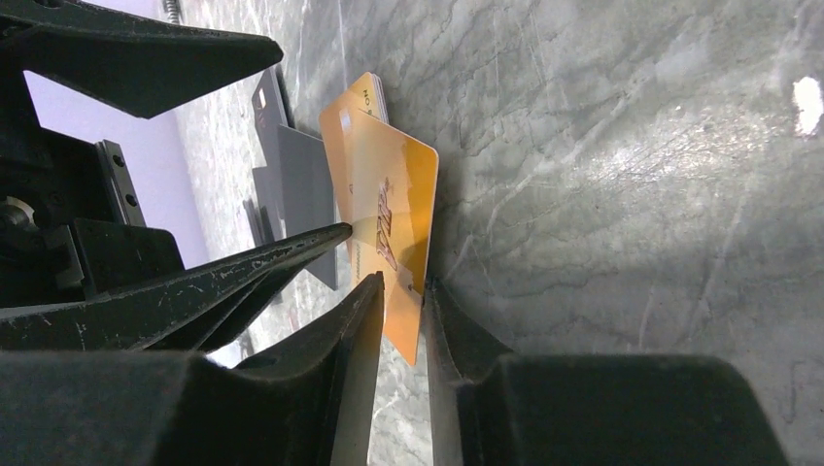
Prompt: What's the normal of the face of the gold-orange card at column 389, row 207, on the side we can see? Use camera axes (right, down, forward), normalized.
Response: x=-0.83, y=0.19, z=-0.52

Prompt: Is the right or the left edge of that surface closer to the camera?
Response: the right edge

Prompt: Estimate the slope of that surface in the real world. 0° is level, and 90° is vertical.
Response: 1°

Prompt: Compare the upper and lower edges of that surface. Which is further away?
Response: the lower edge

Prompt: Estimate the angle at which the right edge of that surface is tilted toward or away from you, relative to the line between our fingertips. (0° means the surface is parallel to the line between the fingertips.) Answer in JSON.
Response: {"direction": "toward", "degrees": 55}

